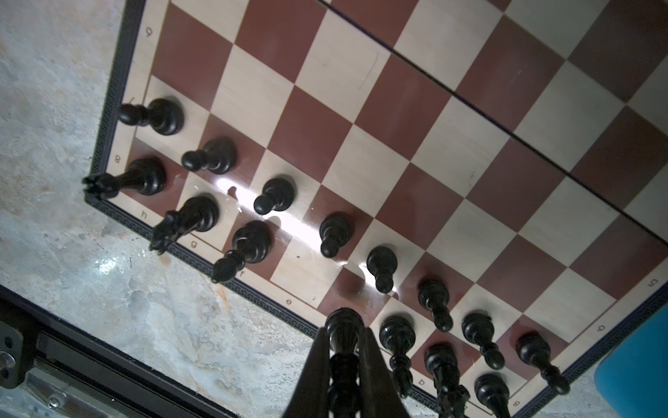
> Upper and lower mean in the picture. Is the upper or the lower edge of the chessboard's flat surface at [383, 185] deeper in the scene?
lower
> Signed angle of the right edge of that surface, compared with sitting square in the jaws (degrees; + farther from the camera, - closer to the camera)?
-6
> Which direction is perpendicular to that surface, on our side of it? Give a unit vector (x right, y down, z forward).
[-0.13, 0.29, -0.95]
